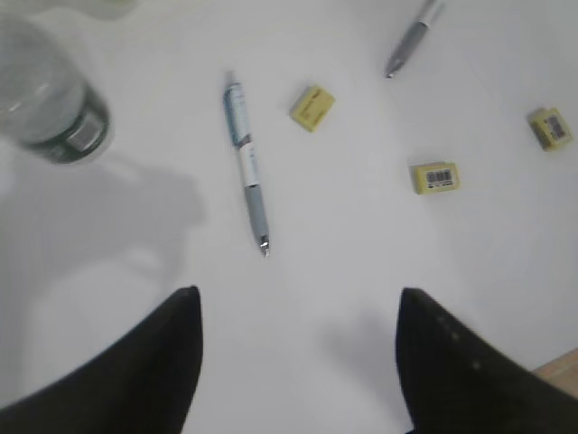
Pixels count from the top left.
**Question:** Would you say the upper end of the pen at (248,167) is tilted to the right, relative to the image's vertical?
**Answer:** Nope

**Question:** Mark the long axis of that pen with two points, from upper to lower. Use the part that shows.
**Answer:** (229,74) and (266,256)

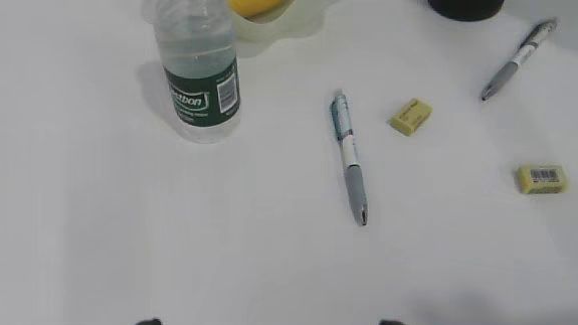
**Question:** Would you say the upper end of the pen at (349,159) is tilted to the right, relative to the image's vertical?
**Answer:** Nope

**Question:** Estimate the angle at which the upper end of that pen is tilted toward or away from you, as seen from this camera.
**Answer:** 38° away from me

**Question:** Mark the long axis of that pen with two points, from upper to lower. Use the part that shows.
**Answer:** (335,90) and (363,225)

